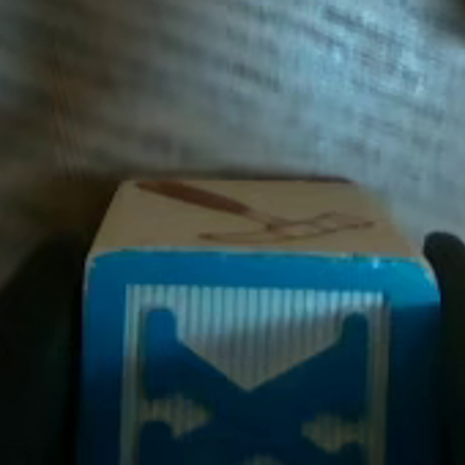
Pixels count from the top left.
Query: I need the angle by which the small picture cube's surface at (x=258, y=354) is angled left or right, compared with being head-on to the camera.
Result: 4° right.
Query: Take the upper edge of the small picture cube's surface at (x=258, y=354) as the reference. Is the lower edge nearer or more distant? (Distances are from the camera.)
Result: More distant.
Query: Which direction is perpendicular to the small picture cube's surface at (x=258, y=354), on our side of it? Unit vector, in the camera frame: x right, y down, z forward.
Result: [0.03, 0.21, -0.98]
